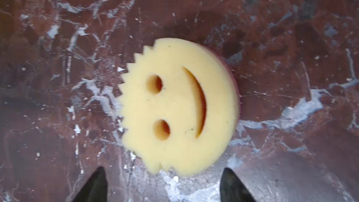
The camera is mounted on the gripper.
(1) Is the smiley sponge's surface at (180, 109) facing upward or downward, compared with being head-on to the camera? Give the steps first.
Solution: Normal (right, down, forward): (-0.38, 0.13, -0.92)
Result: Down.
